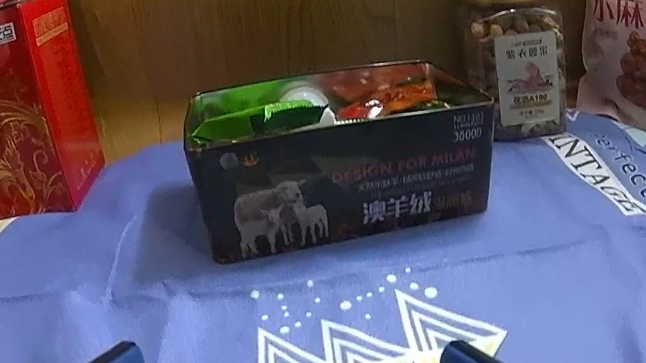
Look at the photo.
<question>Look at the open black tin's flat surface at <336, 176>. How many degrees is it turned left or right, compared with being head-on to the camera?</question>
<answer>right by 16 degrees</answer>
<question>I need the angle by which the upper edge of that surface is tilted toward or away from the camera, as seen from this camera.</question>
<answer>toward by 26 degrees</answer>
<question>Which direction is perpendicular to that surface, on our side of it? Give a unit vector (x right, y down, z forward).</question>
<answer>(0.22, 0.44, -0.87)</answer>
